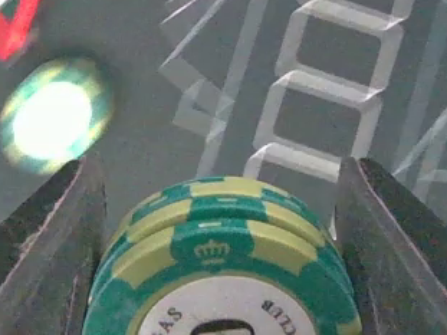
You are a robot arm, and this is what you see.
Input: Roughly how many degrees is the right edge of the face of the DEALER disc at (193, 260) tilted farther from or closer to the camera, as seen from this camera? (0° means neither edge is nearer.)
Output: 0°
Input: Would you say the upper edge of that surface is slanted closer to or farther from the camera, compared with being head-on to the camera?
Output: closer
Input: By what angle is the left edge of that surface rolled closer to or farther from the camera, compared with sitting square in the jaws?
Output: closer by 3°
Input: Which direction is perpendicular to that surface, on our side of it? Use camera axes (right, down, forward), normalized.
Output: [0.05, 0.42, -0.91]
